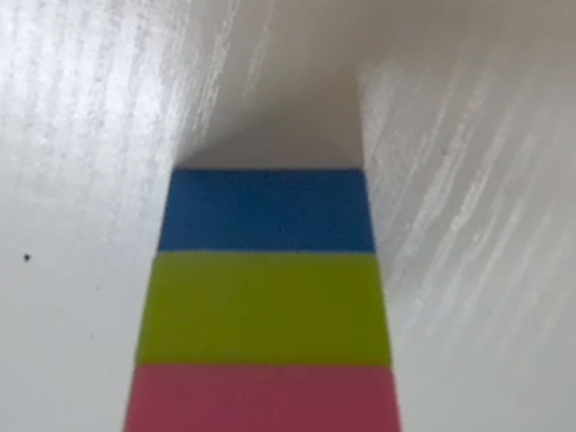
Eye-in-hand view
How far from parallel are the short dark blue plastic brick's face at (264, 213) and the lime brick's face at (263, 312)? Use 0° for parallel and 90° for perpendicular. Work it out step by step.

Normal (right, down, forward): (0.04, -0.86, -0.52)
Other normal: (0.05, -0.80, -0.60)
Result: 6 deg

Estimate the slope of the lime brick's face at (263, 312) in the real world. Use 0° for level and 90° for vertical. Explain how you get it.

Normal (right, down, forward): (0.05, -0.80, -0.60)
Up: (0.05, 0.60, -0.80)
Result: 90 deg

